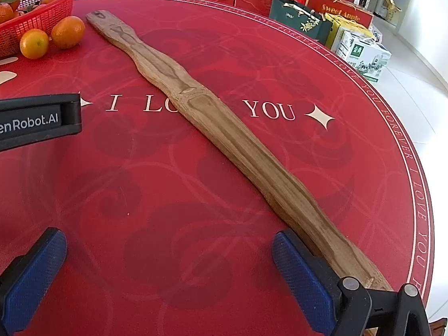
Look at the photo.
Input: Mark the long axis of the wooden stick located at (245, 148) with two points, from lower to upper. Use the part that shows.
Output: (375, 305) and (90, 11)
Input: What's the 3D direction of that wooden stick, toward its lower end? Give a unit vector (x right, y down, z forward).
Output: (0.62, 0.70, -0.36)
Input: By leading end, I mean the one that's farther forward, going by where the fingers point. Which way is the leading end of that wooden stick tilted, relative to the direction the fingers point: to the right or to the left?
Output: left
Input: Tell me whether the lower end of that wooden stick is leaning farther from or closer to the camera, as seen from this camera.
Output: closer
